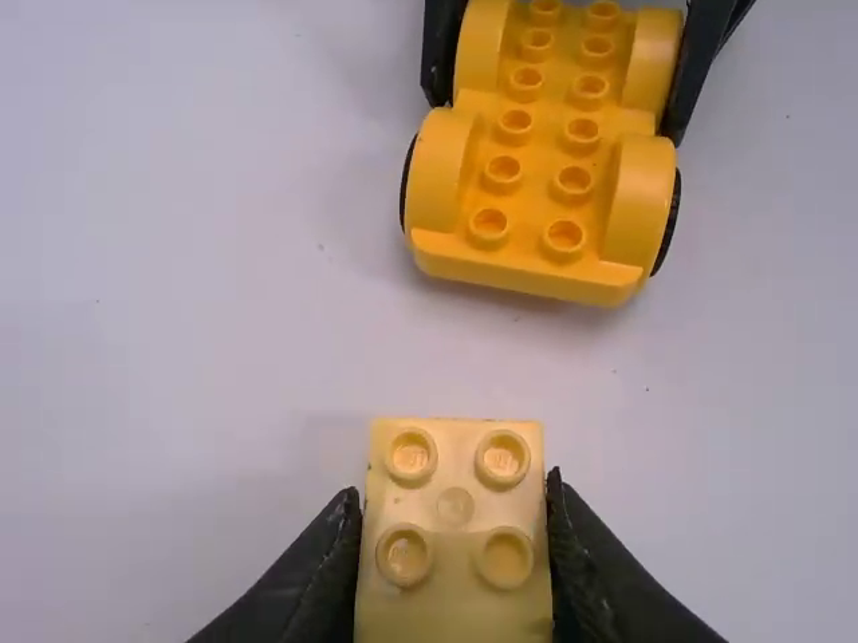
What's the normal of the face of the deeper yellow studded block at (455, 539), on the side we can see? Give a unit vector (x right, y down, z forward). (-0.02, -0.43, -0.90)
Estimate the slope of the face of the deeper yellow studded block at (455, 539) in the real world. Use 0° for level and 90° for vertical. 3°
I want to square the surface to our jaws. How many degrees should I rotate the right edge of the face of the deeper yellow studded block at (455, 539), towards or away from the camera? 0°
